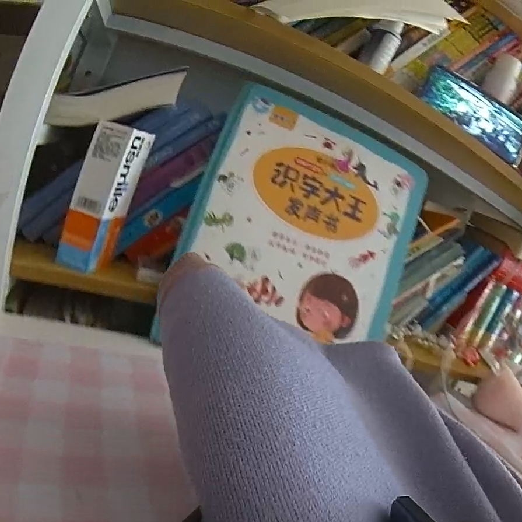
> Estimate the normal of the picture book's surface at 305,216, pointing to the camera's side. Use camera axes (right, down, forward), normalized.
x=0.30, y=-0.06, z=-0.95
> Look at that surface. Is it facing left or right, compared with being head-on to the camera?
right
